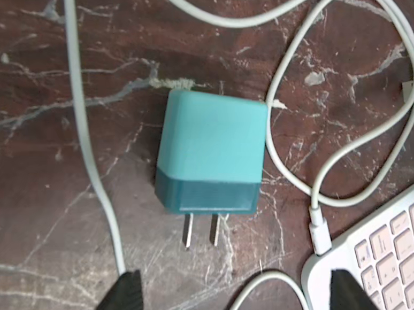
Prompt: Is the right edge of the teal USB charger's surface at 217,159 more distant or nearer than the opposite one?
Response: more distant

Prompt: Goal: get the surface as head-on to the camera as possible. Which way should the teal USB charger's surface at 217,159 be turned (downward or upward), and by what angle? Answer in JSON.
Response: {"turn": "up", "degrees": 12}

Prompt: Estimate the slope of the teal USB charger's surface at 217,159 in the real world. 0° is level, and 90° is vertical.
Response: 3 degrees

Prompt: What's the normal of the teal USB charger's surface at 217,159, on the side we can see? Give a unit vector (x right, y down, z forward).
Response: [0.35, 0.18, -0.92]

